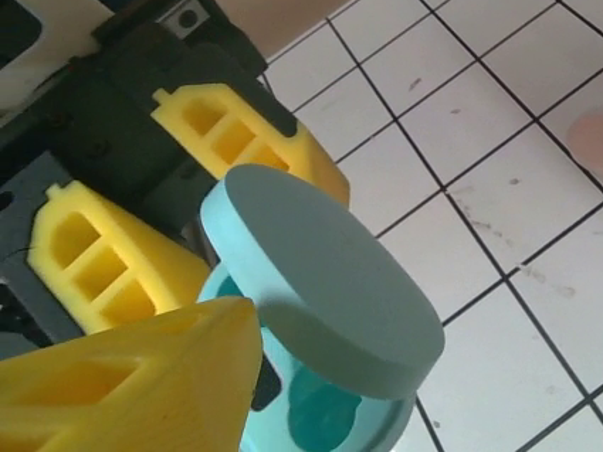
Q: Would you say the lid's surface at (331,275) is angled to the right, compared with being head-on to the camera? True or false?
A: true
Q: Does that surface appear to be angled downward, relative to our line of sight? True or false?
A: false
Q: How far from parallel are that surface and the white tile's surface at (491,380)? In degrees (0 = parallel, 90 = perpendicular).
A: 74°
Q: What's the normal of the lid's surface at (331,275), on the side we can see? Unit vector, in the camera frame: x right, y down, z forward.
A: (0.59, -0.69, -0.43)
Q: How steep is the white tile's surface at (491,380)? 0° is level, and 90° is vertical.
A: 0°
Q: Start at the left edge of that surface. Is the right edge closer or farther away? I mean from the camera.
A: closer
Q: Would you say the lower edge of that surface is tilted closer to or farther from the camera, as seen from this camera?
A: closer
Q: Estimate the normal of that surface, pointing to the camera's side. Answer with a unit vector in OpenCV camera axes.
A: (-0.55, -0.41, -0.73)
